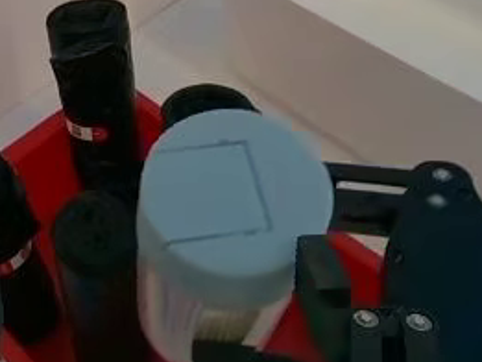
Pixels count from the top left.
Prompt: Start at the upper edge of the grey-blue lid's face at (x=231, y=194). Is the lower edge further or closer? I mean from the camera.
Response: Closer

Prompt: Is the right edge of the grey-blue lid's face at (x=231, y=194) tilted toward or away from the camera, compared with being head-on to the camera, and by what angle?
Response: Away by 4 degrees

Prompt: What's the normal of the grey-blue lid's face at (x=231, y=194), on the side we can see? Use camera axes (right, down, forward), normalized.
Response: (0.06, -0.57, -0.82)

